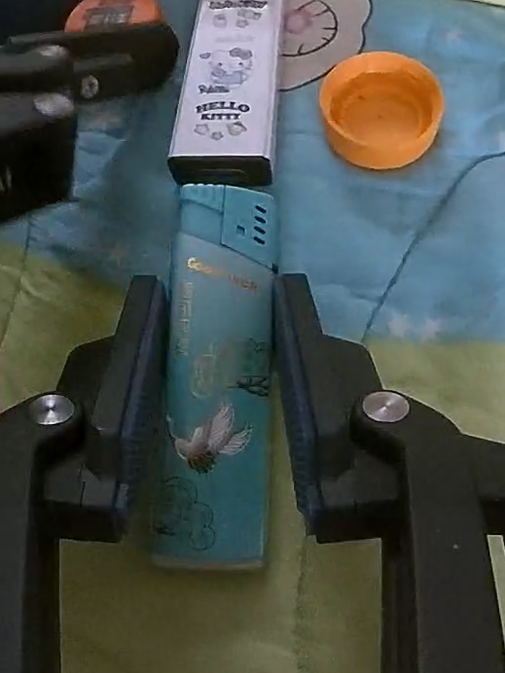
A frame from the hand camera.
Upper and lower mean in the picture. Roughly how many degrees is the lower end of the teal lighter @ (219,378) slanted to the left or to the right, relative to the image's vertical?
1 deg to the left
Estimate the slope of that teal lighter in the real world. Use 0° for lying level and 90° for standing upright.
8 deg
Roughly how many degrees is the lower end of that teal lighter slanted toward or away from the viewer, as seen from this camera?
5 deg toward the viewer
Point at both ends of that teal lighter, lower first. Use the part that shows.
(216,568) and (222,185)
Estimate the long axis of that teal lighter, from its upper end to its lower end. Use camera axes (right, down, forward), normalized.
[0.00, 0.99, -0.14]
